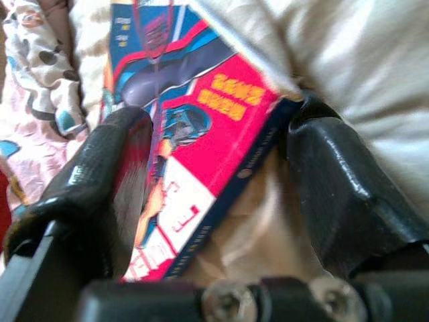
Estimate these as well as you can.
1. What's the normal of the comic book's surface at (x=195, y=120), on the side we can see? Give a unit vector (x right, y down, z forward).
x=-0.77, y=-0.01, z=-0.64
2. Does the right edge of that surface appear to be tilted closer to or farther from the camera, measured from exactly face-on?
Closer
